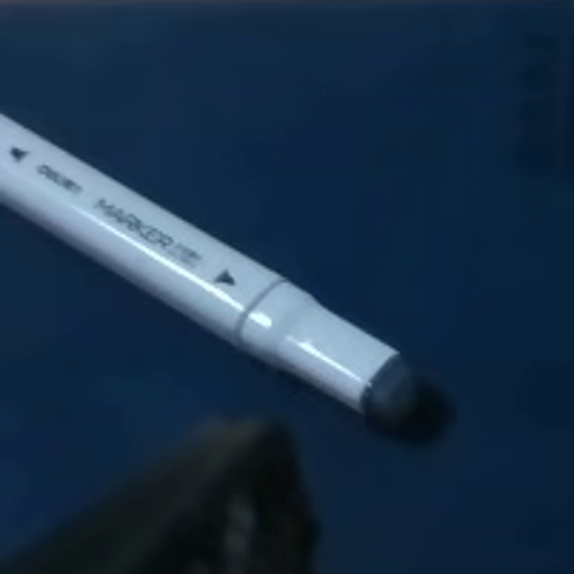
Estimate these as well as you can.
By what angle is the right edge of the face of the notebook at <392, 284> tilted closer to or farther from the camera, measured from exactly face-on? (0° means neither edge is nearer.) Closer by 12 degrees.
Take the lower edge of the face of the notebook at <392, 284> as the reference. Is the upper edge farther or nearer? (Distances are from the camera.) Farther.
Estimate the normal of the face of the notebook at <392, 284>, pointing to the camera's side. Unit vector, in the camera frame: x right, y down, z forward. [-0.22, -0.51, -0.83]
